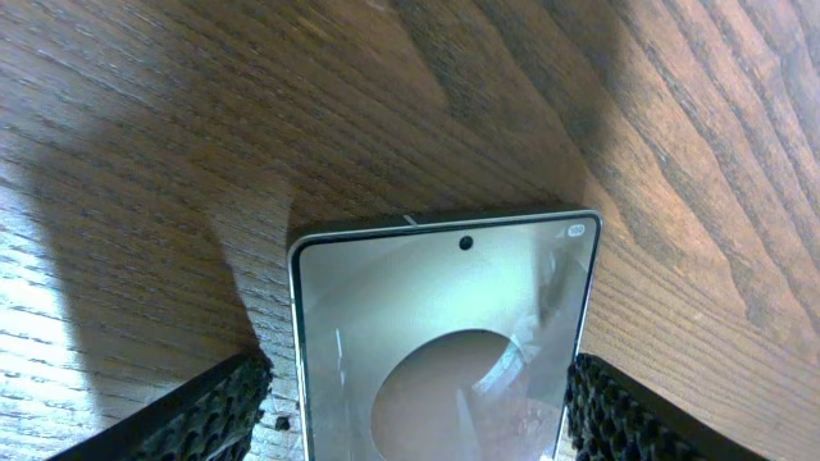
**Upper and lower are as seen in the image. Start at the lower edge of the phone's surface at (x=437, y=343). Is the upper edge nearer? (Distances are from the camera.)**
Yep.

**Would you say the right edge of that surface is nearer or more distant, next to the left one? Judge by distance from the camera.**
More distant.

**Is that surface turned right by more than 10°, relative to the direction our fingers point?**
Yep.

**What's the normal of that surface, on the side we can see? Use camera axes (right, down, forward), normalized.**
(0.32, 0.35, -0.88)

